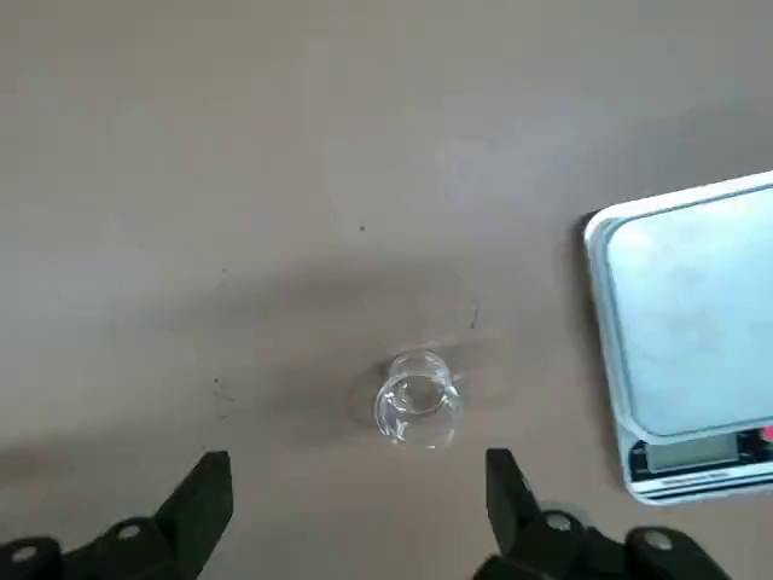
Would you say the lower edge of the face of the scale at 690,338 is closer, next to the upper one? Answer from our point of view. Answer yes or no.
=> No.
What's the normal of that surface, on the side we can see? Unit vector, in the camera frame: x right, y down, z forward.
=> (-0.07, 0.17, -0.98)
